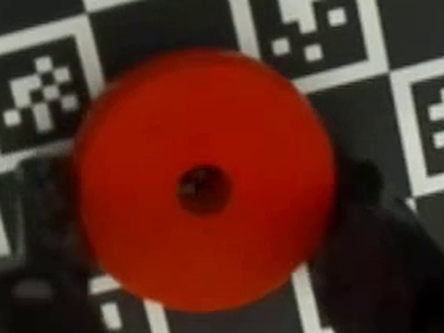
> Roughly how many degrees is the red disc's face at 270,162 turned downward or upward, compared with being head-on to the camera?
17 deg down.
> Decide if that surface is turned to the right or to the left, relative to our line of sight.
Right.
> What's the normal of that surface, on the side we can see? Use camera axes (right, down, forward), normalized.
x=0.18, y=0.28, z=-0.94
